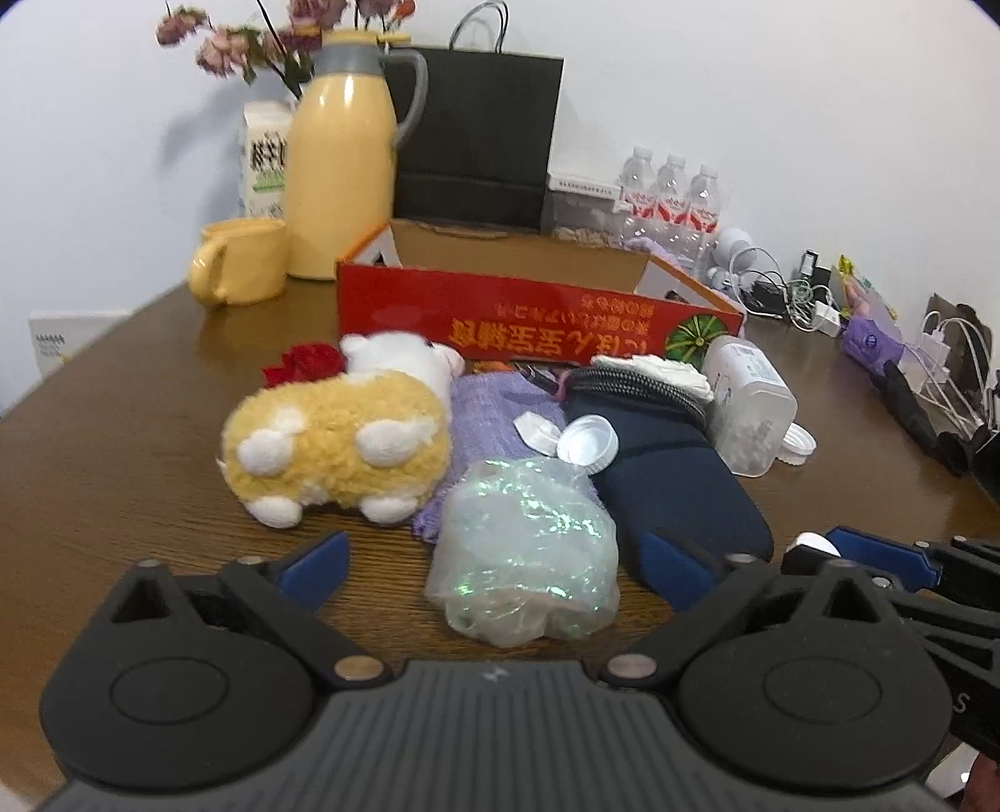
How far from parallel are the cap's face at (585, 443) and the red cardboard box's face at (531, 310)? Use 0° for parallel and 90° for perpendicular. 76°.
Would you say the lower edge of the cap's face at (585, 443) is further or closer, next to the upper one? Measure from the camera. Closer.
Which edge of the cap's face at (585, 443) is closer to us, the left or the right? Right.
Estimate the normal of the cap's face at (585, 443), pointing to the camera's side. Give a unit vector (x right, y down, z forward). x=-0.43, y=-0.58, z=-0.69
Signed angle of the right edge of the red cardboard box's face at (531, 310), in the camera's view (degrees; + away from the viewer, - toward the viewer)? 8
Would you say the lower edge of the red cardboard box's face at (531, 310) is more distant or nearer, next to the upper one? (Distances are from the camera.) More distant.
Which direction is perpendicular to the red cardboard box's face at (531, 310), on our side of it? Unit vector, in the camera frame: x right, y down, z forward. x=0.06, y=0.53, z=-0.84
